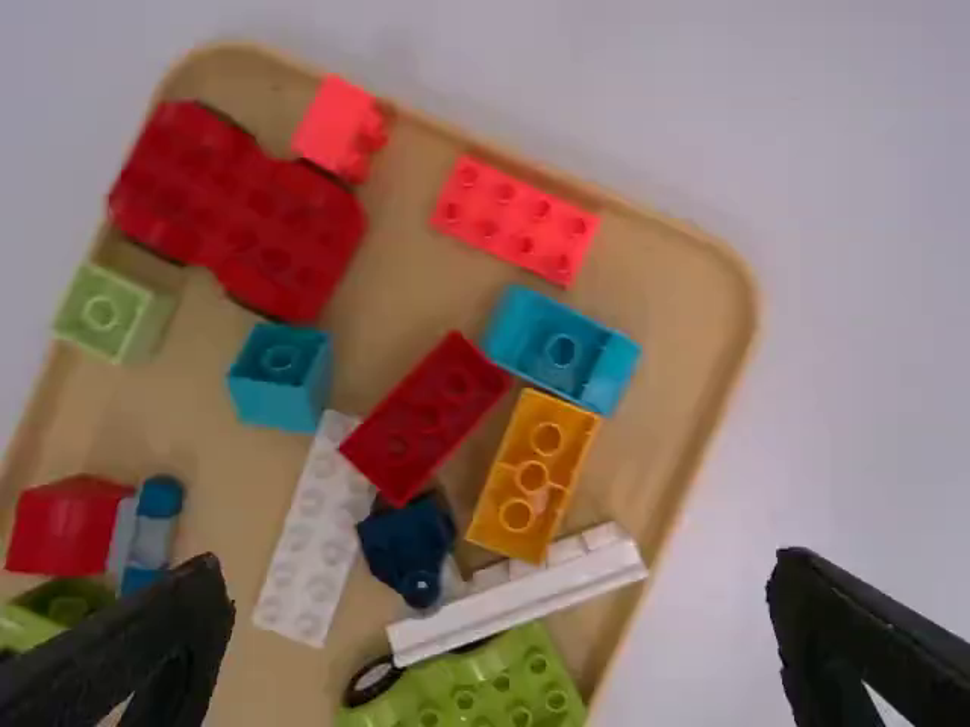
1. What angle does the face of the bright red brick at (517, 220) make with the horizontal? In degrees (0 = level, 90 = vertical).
2 degrees.
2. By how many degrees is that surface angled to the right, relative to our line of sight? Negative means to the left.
0
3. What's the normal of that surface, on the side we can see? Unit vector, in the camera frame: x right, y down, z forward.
(-0.05, 0.04, -1.00)
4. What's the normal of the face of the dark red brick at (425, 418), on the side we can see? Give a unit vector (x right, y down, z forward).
(0.10, -0.15, -0.98)
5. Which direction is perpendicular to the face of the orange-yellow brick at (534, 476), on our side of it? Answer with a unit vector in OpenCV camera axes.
(-0.08, 0.01, -1.00)
